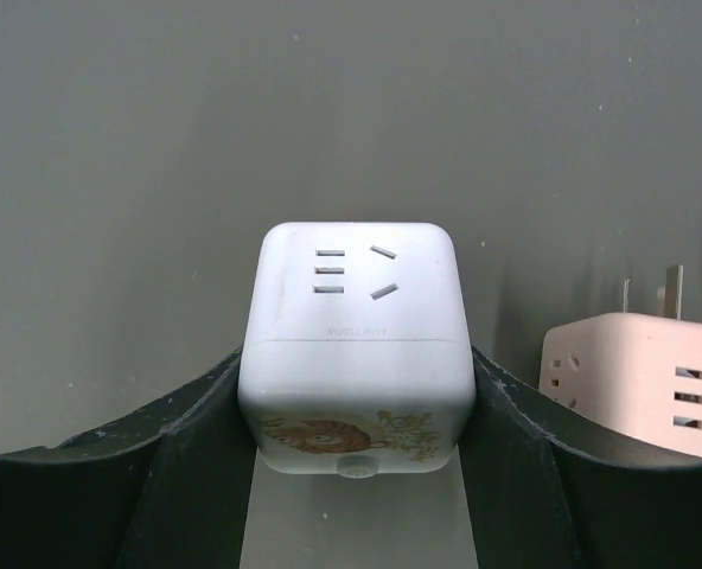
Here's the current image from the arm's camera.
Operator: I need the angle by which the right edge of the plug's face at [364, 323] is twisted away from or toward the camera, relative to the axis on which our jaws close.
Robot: away from the camera by 1 degree
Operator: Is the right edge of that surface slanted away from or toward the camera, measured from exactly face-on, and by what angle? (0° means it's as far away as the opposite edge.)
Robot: away from the camera by 2 degrees
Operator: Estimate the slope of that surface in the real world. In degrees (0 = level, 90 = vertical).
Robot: 23 degrees
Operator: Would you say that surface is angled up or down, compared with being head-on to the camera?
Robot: up
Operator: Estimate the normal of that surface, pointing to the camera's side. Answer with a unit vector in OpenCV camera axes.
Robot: (0.00, -0.56, -0.83)
